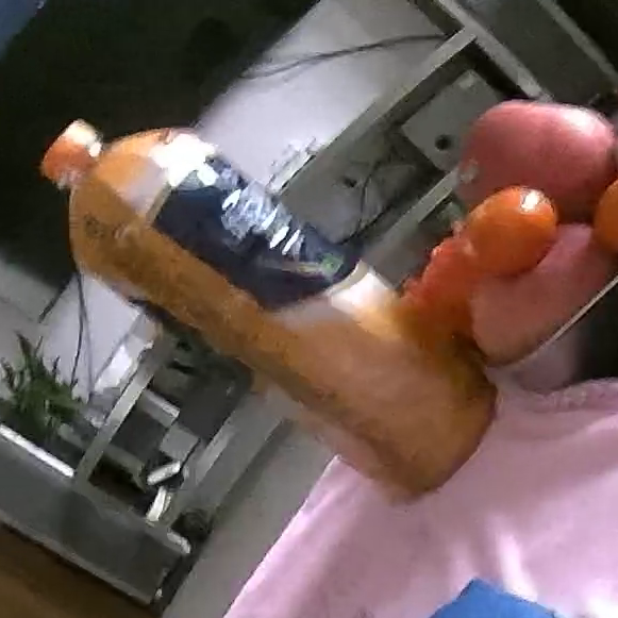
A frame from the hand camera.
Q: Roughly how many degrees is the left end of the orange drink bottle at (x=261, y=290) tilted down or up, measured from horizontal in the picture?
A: 37 deg up
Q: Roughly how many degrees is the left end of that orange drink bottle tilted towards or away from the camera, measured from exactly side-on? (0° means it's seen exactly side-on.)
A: 3 deg towards the camera
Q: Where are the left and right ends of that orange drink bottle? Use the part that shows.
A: (x=54, y=142) and (x=471, y=453)
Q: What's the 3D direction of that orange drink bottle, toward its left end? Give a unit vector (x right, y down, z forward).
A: [-0.78, -0.62, -0.11]
